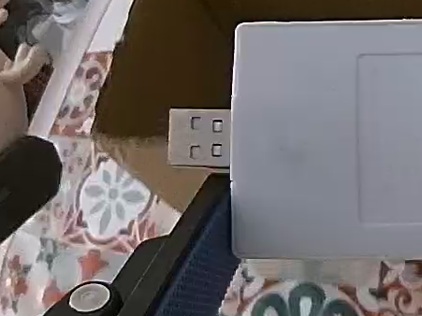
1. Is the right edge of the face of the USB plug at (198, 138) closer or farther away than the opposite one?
Closer.
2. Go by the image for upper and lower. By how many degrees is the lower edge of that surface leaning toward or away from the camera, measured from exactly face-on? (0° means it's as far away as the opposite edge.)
6° toward.
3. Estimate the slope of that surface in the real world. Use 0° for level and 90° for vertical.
26°.
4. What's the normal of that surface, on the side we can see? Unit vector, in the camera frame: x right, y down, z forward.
(-0.35, -0.06, -0.94)
